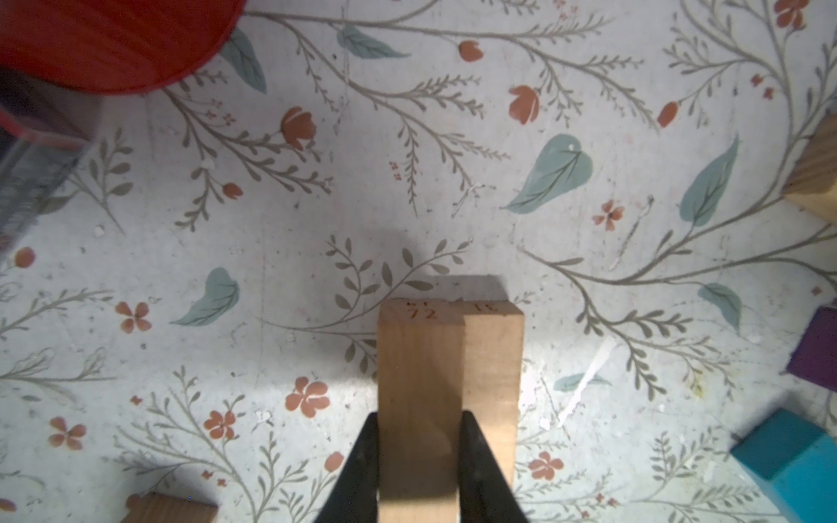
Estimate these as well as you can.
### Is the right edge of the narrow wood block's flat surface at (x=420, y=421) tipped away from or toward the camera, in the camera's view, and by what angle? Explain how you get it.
Normal (right, down, forward): (0.05, 0.18, -0.98)
Result: away from the camera by 4 deg

